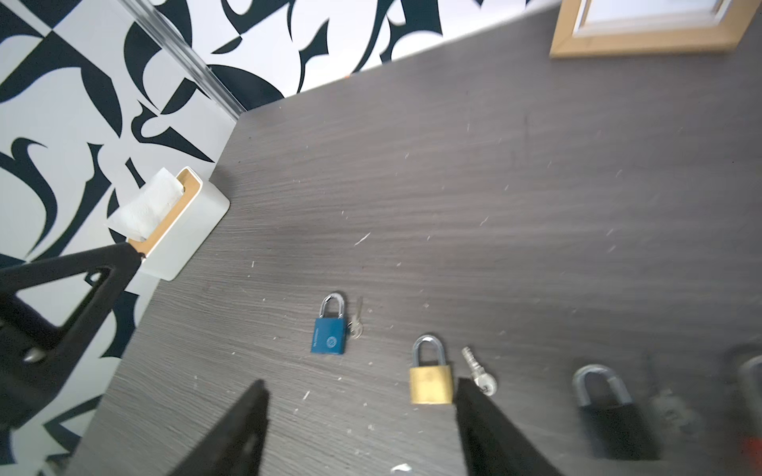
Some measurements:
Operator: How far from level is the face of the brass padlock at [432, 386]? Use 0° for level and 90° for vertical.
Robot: 1°
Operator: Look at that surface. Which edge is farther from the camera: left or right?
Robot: left
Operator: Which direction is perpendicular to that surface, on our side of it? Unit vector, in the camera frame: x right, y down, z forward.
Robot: (-0.40, -0.47, -0.79)
